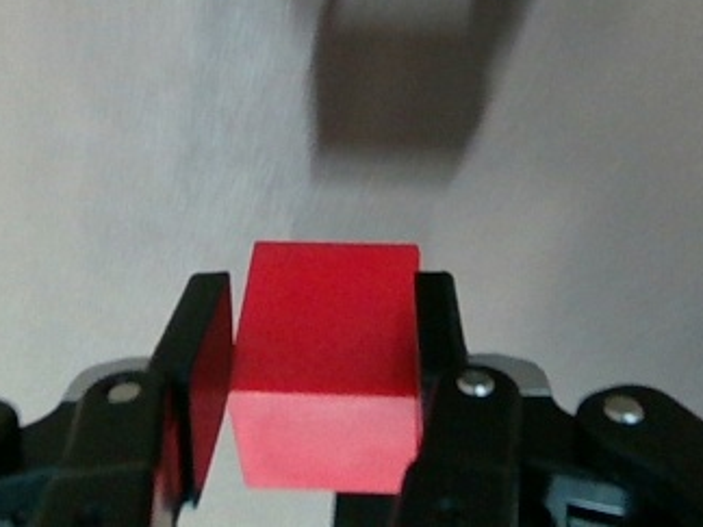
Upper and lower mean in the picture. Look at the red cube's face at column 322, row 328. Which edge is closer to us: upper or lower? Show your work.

Normal (right, down, forward): [-0.08, -0.69, -0.72]
Result: The lower edge.

